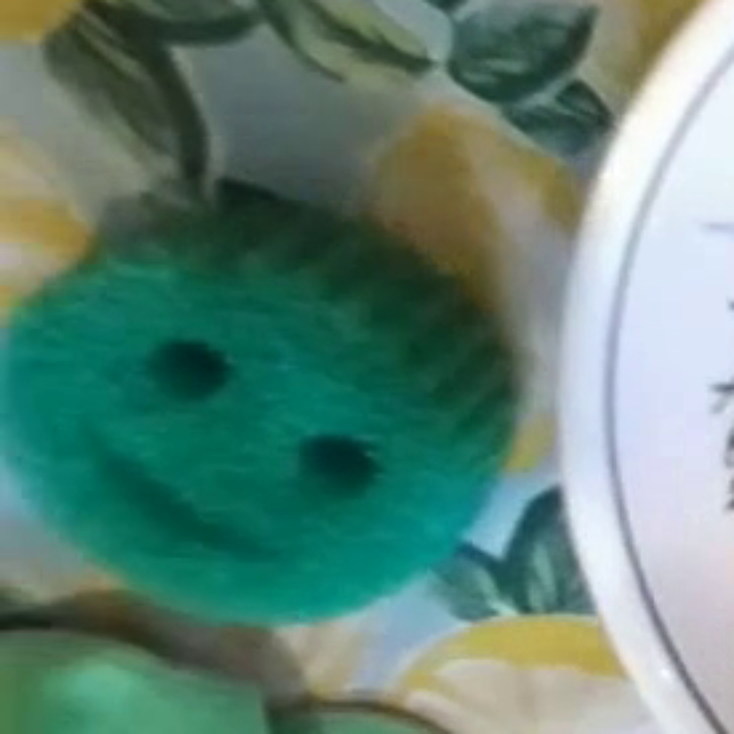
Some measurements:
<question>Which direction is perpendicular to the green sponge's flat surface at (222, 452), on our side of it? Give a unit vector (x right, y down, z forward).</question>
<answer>(-0.35, 0.38, -0.86)</answer>
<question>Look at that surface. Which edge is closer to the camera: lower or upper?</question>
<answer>The upper edge</answer>
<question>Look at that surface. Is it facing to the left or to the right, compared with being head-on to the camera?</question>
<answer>To the left</answer>
